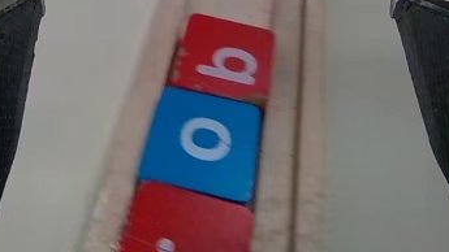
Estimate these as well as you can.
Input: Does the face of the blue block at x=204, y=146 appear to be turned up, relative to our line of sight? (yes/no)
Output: yes
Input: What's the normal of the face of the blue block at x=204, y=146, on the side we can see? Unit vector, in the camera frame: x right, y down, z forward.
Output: x=0.15, y=-0.52, z=-0.84
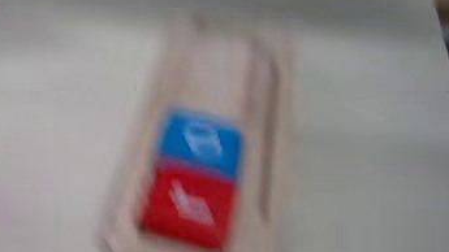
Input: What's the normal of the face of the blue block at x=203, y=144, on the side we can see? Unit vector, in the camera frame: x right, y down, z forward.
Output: x=0.30, y=-0.76, z=-0.58
